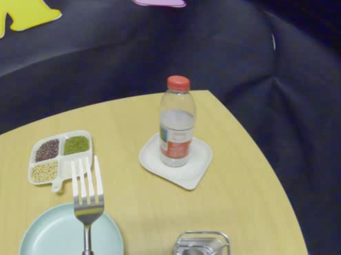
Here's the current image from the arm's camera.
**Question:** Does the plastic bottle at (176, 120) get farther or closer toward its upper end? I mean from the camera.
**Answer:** closer

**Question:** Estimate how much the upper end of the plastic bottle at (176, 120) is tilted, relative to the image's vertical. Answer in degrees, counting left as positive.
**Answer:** -4

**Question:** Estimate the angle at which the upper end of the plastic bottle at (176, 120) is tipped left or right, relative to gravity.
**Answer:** 4 degrees right

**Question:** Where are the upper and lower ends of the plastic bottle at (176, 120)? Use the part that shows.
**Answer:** (178, 75) and (172, 166)

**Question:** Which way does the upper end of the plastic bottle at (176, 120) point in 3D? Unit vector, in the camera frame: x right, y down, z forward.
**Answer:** x=0.07, y=-0.83, z=-0.55

